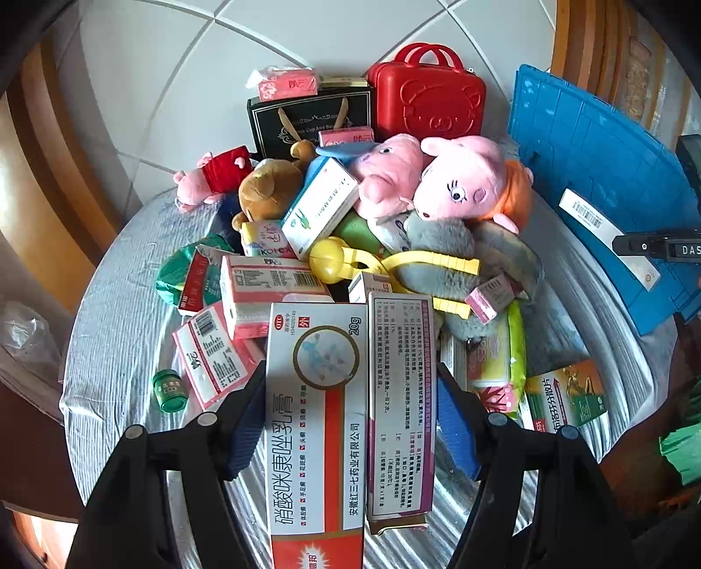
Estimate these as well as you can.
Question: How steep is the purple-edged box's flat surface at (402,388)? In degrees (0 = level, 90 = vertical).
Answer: 18°

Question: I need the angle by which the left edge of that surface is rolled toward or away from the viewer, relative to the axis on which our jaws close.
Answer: 4° toward the viewer

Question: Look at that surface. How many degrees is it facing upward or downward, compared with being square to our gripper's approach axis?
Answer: 33° upward

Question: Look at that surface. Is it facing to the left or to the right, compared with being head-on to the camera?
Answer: to the right

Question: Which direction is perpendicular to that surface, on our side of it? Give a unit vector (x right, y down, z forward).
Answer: (0.09, -0.35, -0.93)

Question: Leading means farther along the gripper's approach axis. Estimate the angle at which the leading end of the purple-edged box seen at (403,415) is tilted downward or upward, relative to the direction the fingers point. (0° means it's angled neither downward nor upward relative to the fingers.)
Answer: 55° upward

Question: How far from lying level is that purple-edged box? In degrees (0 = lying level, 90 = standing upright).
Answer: 15°

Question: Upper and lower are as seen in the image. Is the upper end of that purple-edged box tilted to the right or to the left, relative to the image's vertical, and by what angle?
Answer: 1° to the right

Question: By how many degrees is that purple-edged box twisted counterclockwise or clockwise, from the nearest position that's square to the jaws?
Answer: 1° clockwise

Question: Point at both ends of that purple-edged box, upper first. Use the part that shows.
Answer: (400,291) and (397,535)

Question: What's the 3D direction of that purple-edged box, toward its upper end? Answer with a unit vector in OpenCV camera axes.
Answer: (0.02, -0.93, 0.37)

